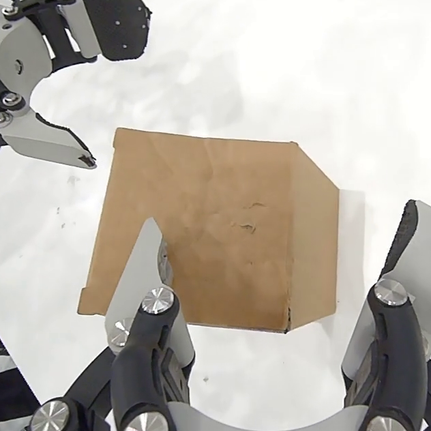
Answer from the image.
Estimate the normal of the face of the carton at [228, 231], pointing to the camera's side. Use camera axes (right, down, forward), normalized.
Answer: (-0.15, -0.15, -0.98)
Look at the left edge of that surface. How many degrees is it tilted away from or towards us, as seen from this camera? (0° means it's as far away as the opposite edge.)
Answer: 7 degrees away
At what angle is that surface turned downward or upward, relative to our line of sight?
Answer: 6 degrees up
